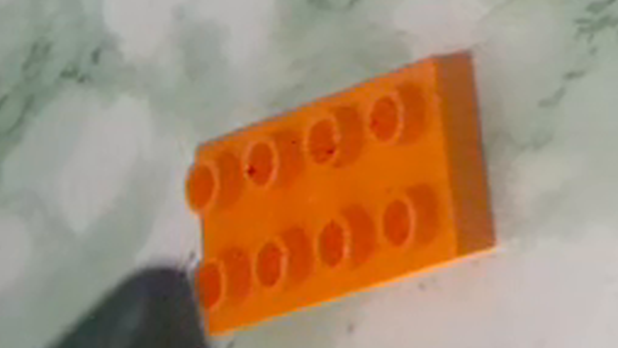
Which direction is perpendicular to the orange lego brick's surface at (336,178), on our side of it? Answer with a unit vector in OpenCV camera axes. x=-0.70, y=0.10, z=-0.71
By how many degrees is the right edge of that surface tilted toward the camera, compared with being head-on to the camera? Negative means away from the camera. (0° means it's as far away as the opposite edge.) 44
